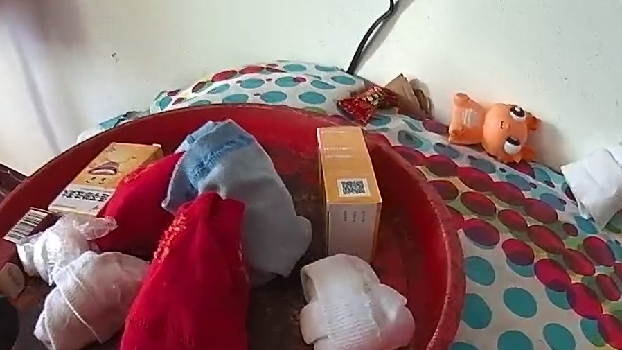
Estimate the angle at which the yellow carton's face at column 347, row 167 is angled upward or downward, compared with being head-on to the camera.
Up by 55 degrees
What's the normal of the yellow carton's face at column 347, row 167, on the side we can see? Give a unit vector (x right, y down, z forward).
(-0.03, -0.81, -0.58)
